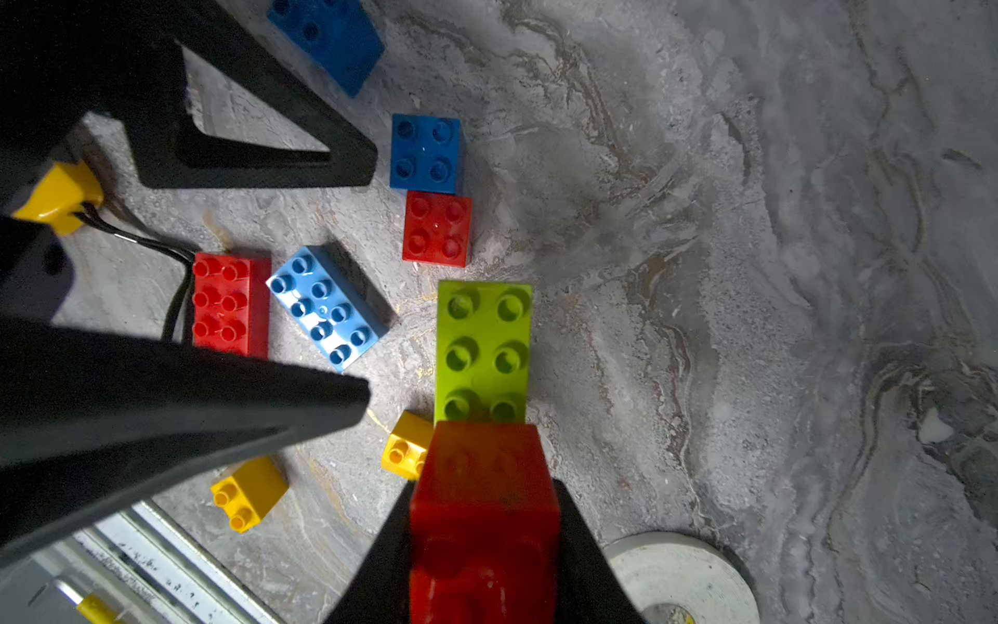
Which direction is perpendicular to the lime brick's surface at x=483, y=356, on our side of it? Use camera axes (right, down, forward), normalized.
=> (-0.04, 0.05, -1.00)
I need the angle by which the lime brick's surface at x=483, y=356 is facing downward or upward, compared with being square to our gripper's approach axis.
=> Up by 24 degrees
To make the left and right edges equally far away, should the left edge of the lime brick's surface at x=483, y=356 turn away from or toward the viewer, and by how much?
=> Turn it toward the viewer by 5 degrees
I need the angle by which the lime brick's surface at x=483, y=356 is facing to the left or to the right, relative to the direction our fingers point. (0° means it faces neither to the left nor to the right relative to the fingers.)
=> Left by 5 degrees
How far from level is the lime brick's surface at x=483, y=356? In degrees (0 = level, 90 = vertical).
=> 7 degrees
